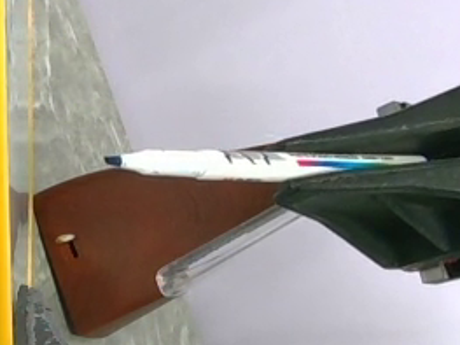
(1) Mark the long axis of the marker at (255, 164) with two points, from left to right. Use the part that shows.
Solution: (105, 165) and (424, 164)
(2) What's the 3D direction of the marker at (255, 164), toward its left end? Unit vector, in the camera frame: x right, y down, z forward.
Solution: x=-0.86, y=0.00, z=-0.51
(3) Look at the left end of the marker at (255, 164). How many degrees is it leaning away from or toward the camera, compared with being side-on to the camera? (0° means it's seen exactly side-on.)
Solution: Toward the camera by 34°
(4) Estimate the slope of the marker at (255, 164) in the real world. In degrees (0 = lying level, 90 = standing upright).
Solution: 46°
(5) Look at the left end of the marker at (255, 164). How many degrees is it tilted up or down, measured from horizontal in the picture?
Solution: 0°
